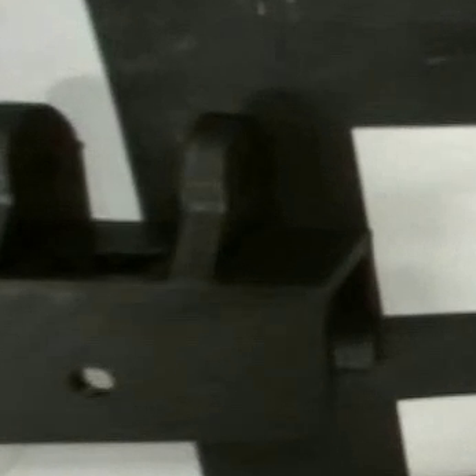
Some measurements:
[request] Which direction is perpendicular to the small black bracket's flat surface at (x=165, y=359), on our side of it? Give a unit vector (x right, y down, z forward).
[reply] (-0.33, 0.32, -0.89)
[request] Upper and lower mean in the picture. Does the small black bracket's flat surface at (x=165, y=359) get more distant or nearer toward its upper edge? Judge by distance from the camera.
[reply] nearer
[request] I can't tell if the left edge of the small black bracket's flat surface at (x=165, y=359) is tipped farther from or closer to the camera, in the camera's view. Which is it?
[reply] farther
